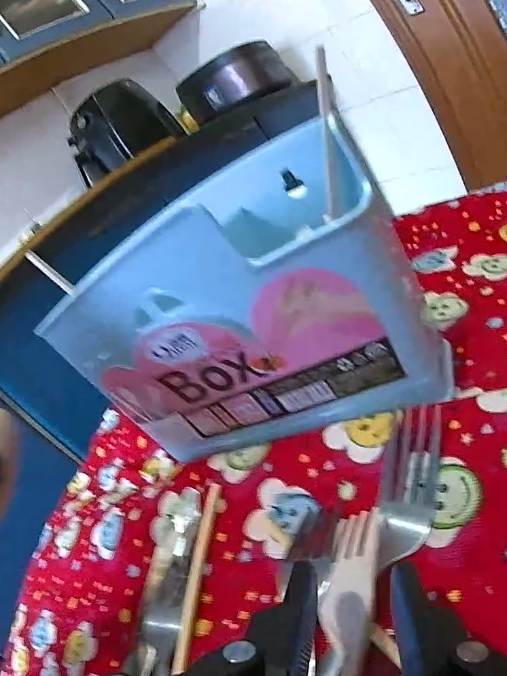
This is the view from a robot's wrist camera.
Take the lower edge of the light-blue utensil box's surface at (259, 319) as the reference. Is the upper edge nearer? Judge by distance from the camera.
yes
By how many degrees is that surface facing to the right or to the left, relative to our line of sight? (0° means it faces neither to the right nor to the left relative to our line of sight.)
left by 14°
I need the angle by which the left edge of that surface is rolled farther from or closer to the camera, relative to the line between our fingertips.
farther by 3°
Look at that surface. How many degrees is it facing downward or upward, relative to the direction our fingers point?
down by 40°
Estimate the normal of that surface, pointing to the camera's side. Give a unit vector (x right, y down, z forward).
x=-0.21, y=0.60, z=-0.78
